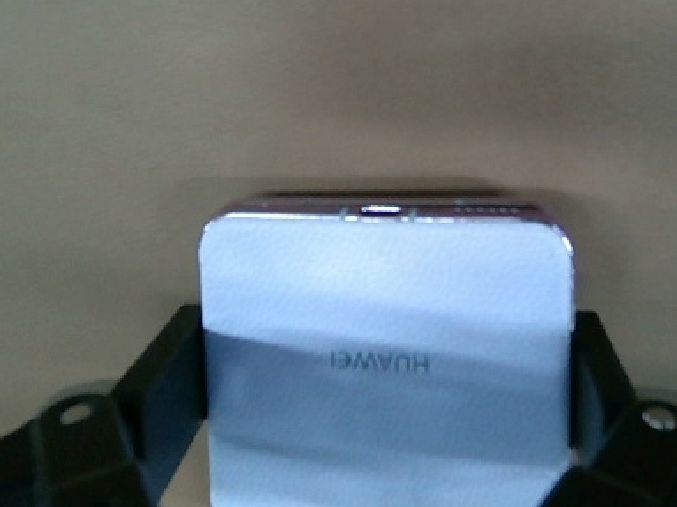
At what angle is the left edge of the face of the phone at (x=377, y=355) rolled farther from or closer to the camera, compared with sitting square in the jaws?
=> 4° farther from the camera.
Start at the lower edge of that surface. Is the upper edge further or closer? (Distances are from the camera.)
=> Closer.
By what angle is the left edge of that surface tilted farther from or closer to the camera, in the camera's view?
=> 9° farther from the camera.
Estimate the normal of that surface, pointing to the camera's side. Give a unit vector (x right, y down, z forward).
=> (-0.21, 0.26, -0.94)
